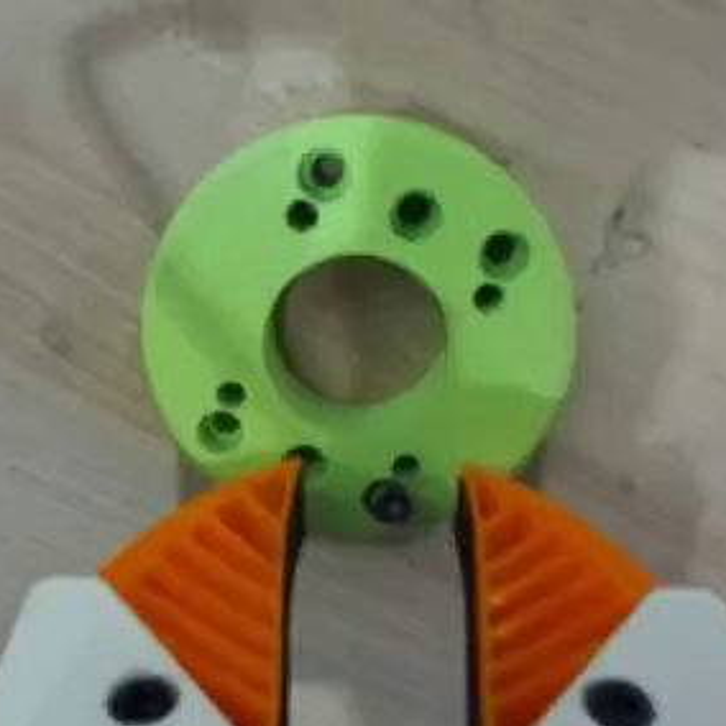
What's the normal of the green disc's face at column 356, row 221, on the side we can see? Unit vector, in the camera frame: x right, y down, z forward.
[-0.03, 0.28, -0.96]
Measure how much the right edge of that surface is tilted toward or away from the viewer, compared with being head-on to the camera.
toward the viewer by 2 degrees
